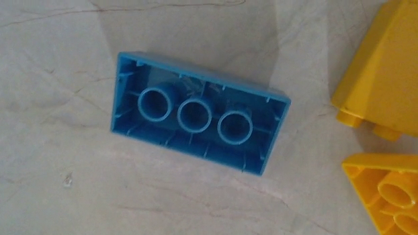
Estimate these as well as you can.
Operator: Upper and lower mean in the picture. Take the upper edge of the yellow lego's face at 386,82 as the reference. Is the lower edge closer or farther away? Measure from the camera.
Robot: Farther away
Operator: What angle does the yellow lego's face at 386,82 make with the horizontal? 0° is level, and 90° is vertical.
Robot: 2 degrees
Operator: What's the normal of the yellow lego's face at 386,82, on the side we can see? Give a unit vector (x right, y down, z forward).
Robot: (-0.16, 0.24, -0.96)
